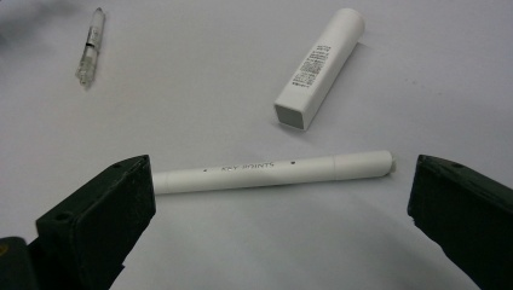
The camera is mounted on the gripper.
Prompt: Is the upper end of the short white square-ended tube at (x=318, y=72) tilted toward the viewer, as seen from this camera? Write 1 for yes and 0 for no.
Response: 0

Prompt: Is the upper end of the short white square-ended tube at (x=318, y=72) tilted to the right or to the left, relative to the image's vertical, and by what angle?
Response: 33° to the right

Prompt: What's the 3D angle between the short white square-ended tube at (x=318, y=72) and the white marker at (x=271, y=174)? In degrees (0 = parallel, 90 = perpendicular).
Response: 58°

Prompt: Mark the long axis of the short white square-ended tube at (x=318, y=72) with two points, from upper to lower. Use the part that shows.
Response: (x=357, y=11) and (x=285, y=124)

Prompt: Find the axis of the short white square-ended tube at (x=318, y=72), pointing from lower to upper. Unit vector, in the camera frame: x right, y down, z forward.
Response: [0.52, -0.79, 0.33]

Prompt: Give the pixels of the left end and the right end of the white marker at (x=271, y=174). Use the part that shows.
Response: (x=153, y=183) and (x=394, y=163)

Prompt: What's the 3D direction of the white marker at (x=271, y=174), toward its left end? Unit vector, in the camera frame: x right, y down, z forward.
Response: [-0.97, 0.11, 0.20]

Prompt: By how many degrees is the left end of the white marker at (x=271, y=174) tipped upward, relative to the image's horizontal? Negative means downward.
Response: -5

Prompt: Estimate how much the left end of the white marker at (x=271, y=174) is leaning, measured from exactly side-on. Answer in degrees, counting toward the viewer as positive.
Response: -11

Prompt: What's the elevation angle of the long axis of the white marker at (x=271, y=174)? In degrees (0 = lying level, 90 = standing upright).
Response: 0°

